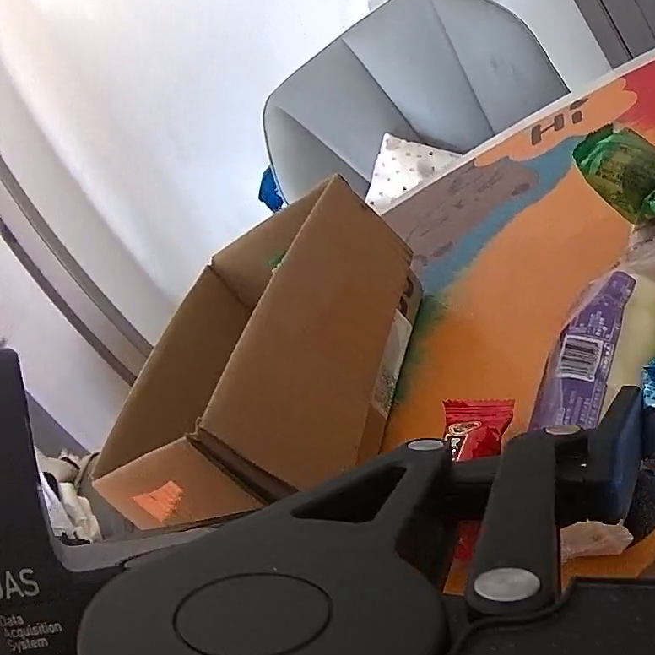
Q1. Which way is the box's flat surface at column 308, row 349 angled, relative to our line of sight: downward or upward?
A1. Upward

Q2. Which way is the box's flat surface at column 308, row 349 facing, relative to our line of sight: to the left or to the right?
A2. To the right

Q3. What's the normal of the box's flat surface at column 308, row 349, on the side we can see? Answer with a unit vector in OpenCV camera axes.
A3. x=0.58, y=-0.40, z=-0.71

